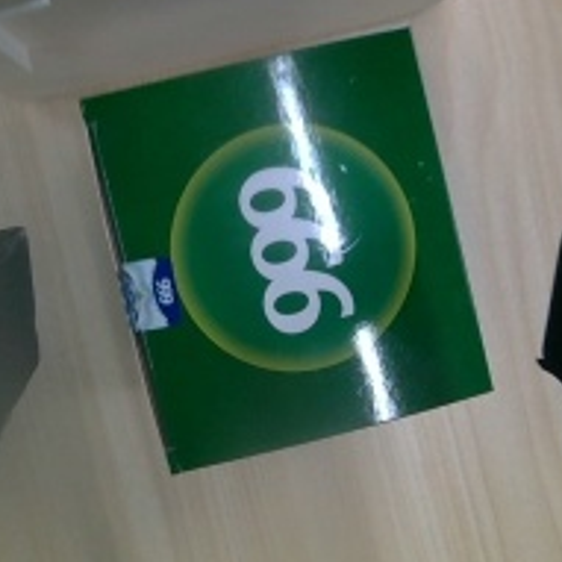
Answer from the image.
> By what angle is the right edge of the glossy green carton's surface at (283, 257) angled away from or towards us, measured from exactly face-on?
away by 6°
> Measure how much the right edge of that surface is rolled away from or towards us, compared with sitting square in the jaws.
away by 2°
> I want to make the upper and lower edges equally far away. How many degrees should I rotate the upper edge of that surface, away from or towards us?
turn it away from us by 4°
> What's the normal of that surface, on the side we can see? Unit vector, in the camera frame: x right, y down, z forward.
[0.11, 0.11, -0.99]
